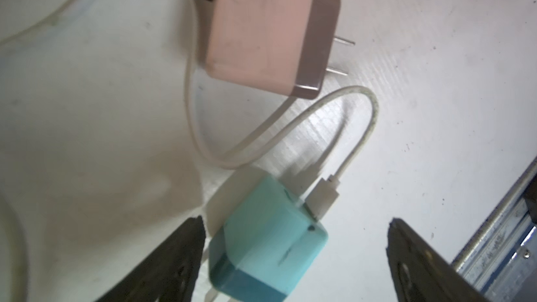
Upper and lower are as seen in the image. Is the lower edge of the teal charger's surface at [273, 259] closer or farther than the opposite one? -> Farther.
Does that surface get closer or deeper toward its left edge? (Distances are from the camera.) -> Closer.
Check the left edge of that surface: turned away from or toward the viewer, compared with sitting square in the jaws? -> Toward.
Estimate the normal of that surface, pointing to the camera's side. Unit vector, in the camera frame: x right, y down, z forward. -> [0.26, 0.33, -0.91]
